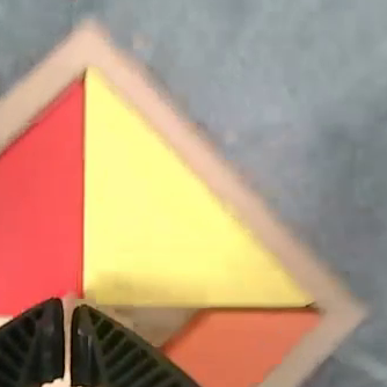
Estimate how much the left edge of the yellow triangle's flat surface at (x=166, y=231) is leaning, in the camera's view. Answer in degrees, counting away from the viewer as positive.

-13

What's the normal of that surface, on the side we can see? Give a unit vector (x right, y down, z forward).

x=0.27, y=-0.08, z=-0.96

